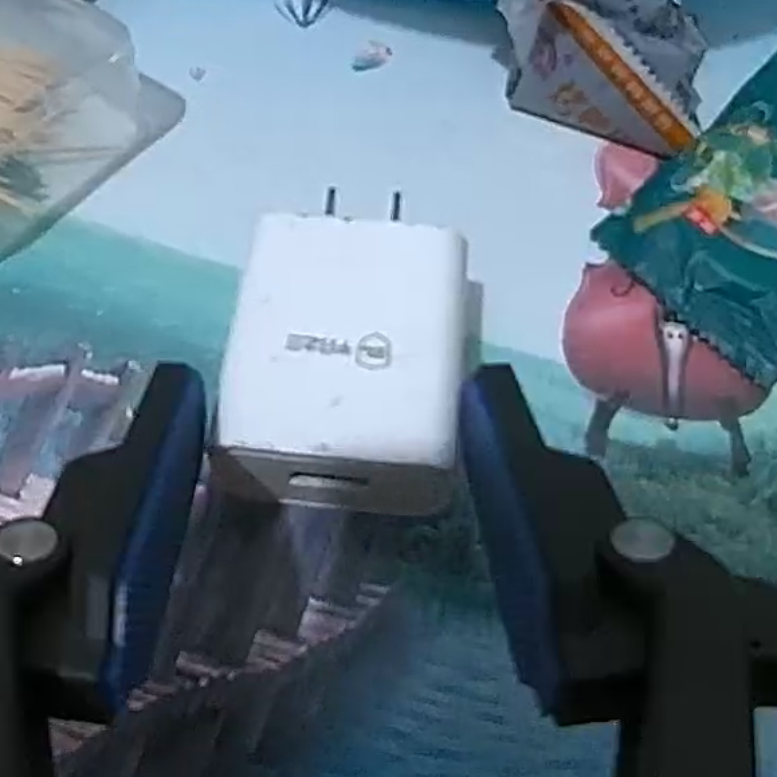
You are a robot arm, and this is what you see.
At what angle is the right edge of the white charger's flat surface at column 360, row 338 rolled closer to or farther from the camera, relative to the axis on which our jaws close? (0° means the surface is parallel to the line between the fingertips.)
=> 4 deg closer
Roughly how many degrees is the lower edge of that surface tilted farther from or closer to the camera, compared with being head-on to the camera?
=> 28 deg closer
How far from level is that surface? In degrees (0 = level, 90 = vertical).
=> 5 deg
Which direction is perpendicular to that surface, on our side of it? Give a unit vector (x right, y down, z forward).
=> [-0.01, -0.41, -0.91]
